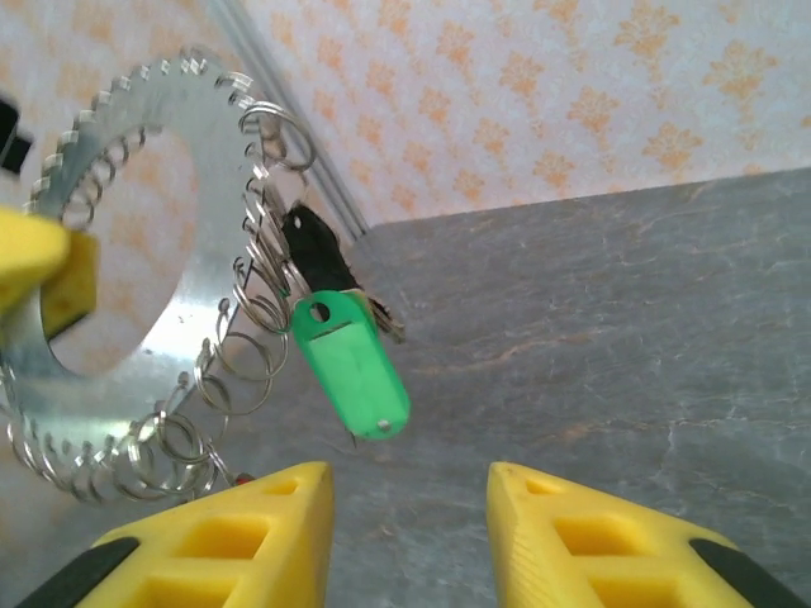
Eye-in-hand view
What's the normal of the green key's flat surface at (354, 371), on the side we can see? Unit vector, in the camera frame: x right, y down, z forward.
x=-0.07, y=0.15, z=-0.99
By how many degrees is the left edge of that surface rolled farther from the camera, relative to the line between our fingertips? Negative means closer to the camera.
4
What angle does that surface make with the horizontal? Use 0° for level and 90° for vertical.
68°
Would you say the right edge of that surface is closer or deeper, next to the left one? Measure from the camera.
closer
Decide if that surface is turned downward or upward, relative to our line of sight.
downward
